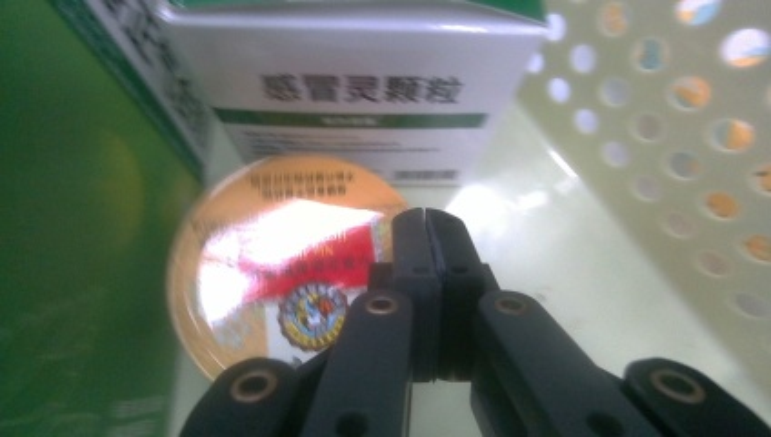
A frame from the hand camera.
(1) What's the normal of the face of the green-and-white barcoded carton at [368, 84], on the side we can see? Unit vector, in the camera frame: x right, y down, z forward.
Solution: x=0.05, y=0.93, z=-0.36
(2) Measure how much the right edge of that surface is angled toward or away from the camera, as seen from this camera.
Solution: 3 degrees away
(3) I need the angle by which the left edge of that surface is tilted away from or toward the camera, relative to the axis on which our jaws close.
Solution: 3 degrees toward
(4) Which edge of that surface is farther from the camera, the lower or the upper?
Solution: Lower
